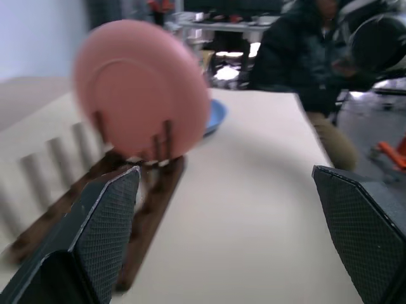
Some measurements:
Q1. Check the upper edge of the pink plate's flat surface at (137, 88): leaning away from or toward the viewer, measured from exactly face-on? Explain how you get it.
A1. Normal (right, down, forward): x=-0.24, y=0.53, z=-0.81
Result: toward

